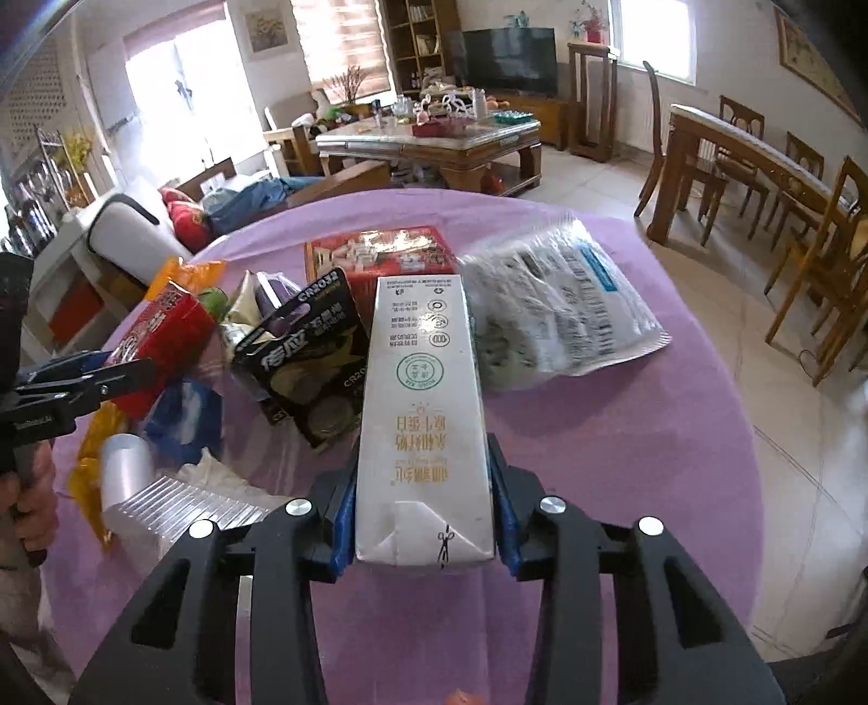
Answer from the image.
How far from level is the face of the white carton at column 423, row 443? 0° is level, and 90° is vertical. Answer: 5 degrees.
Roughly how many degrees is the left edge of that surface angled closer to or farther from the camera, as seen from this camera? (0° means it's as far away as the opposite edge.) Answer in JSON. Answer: {"direction": "farther", "degrees": 4}
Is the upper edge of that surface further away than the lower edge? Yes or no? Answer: Yes.
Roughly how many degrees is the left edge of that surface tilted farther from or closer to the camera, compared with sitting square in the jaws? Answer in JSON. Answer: {"direction": "farther", "degrees": 3}
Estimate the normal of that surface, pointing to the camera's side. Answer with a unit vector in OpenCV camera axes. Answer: x=-0.04, y=-0.62, z=-0.78
